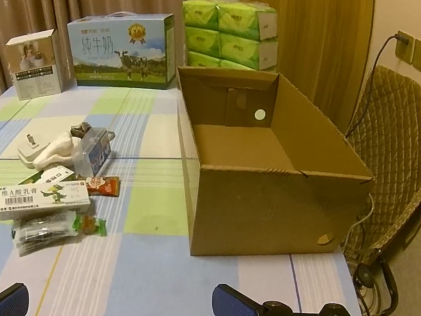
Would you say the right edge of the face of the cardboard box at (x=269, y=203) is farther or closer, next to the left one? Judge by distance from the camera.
farther
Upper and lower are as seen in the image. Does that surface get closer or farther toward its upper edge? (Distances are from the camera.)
closer
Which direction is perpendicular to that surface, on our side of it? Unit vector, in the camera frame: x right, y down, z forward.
x=0.14, y=0.55, z=-0.83
